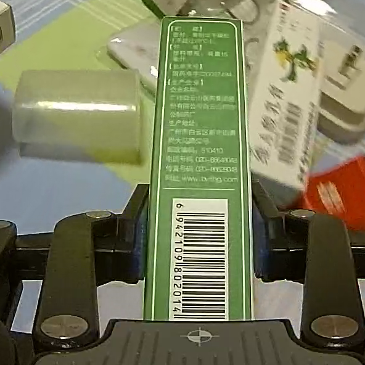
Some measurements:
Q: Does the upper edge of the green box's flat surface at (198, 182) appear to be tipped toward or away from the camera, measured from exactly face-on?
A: away from the camera
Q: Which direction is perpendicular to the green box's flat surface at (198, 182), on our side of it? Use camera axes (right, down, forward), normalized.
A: (-0.01, -0.38, -0.92)
